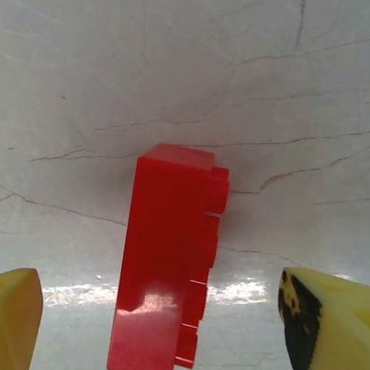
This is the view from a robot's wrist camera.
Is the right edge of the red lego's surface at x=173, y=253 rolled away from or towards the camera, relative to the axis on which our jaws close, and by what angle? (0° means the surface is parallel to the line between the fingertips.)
towards by 12 degrees

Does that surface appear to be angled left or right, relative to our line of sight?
left

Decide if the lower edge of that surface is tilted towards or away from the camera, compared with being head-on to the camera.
away

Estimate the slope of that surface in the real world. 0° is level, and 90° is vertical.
2 degrees

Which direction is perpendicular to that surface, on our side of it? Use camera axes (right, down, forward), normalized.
x=-0.13, y=0.22, z=-0.97

